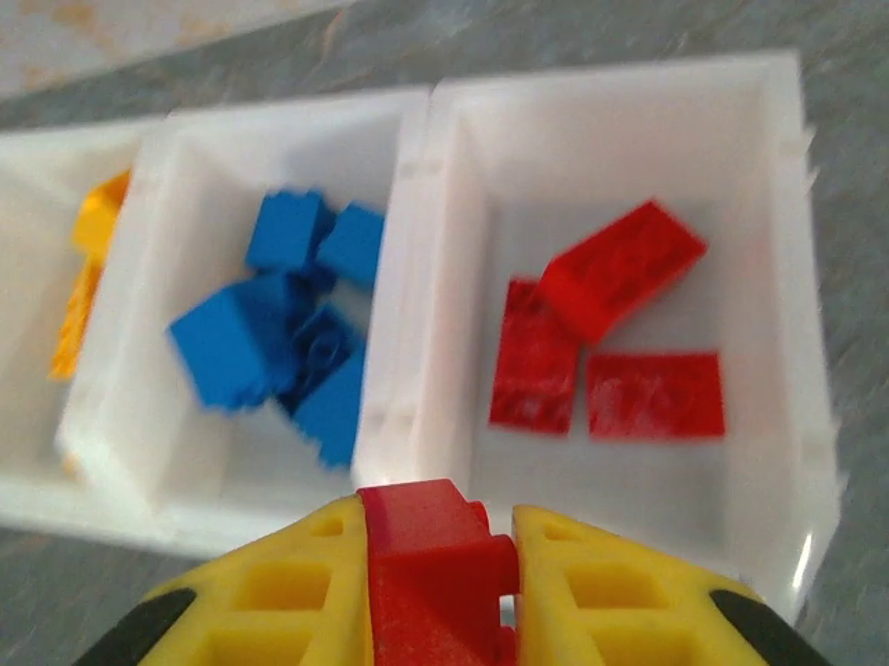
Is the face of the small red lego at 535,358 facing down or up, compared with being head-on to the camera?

Up

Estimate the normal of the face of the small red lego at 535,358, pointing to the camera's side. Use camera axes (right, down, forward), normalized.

x=-0.29, y=-0.26, z=-0.92

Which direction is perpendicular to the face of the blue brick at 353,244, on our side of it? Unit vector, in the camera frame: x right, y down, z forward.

x=-0.28, y=-0.27, z=-0.92

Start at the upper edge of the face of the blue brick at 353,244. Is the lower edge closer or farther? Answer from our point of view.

Closer

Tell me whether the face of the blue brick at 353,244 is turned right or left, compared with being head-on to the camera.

Left

